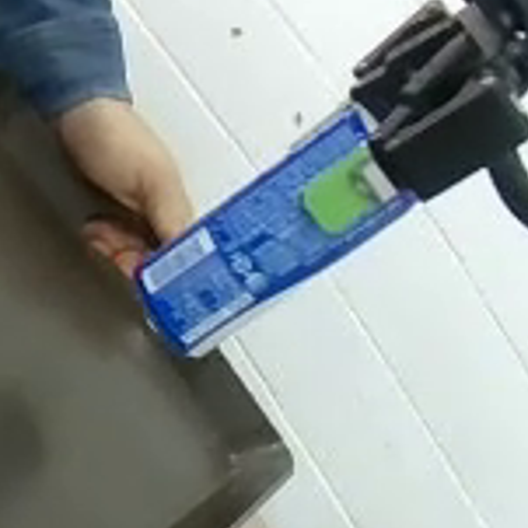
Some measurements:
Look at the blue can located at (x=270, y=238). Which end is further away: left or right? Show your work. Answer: Ends: right (x=390, y=152); left (x=150, y=323)
Axis, left to right (right, down, forward): [0.79, -0.55, -0.27]
Result: the left end
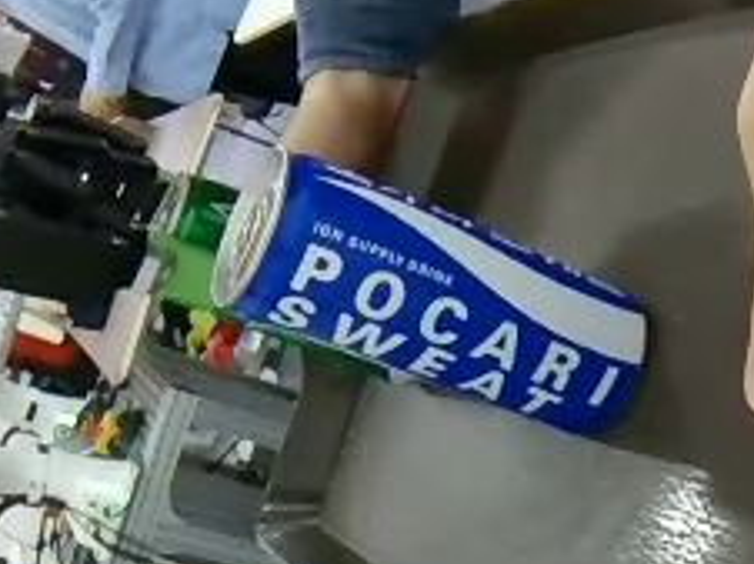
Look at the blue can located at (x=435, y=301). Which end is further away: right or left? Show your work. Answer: Ends: right (x=640, y=383); left (x=228, y=226)
Axis, left to right (right, down, forward): [0.87, 0.34, 0.36]
Result: the right end
